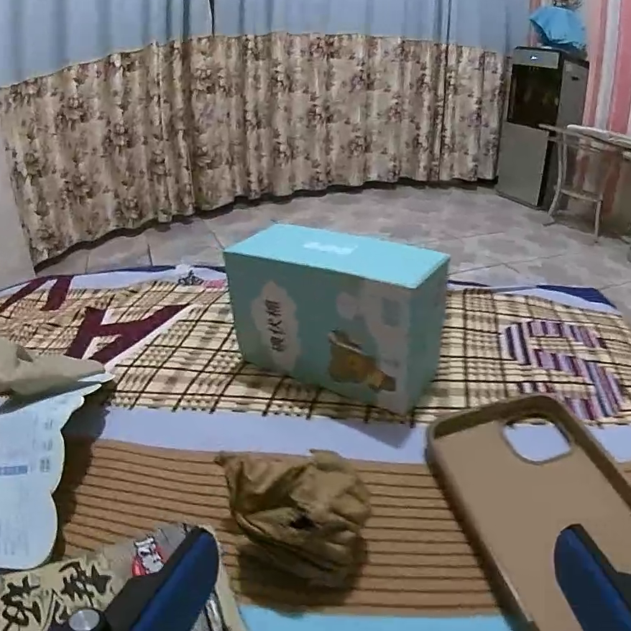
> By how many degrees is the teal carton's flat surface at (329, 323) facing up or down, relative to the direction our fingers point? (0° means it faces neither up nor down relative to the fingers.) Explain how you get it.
Normal (right, down, forward): x=-0.56, y=0.40, z=-0.73
Fingers: x=0.15, y=-0.06, z=0.99
Result: 23 deg down
